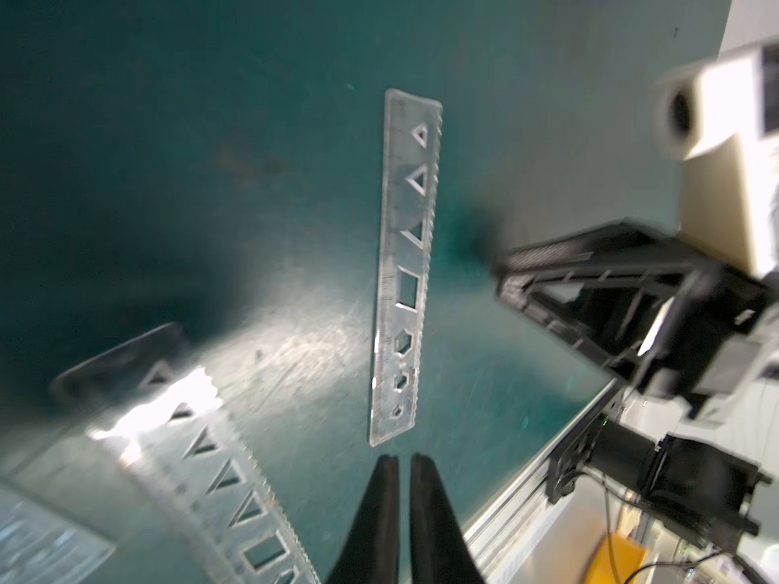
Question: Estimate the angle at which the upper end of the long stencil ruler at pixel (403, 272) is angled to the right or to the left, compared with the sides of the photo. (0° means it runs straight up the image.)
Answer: Right by 4°.

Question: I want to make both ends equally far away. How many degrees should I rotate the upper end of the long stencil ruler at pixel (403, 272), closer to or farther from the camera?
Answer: Turn it farther from the camera by 15°.

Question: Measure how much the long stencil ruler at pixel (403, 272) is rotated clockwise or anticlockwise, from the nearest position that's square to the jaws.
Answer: Clockwise by 4°.

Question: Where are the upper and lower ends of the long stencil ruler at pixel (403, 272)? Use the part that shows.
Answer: (415, 91) and (392, 446)

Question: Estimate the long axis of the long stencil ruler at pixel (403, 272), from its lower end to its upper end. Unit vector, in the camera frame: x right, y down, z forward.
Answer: x=0.06, y=-0.96, z=-0.26

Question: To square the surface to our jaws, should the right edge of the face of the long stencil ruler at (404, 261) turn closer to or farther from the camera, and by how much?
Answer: Turn it closer to the camera by 40°.

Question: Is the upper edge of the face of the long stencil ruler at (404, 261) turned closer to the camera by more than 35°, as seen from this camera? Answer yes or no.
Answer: No.

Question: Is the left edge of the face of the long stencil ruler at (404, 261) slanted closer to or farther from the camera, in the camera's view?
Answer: Closer.

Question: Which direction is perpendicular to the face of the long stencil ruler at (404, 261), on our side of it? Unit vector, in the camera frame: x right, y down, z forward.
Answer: x=0.61, y=0.24, z=-0.76

